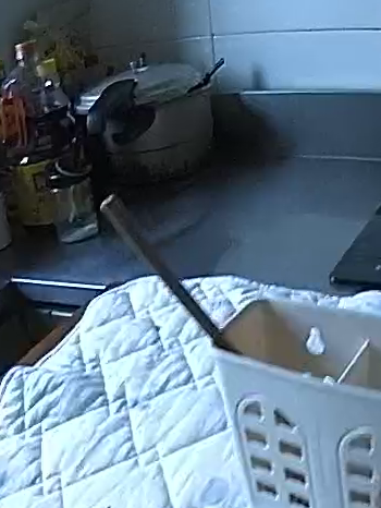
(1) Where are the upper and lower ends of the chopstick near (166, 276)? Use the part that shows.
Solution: (103, 199) and (231, 353)
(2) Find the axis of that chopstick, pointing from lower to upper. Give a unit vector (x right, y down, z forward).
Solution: (-0.59, -0.73, -0.35)
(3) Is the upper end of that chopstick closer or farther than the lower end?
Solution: closer
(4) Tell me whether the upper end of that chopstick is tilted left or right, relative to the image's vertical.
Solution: left
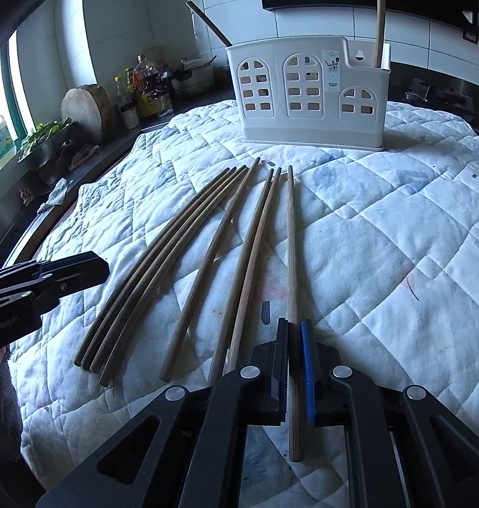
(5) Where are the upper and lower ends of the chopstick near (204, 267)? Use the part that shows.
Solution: (257, 157) and (165, 381)
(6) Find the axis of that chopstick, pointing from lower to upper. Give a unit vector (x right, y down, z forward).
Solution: (0.26, -0.75, 0.60)
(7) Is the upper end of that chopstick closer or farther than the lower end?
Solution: farther
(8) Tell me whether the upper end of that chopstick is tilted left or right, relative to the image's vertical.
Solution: right
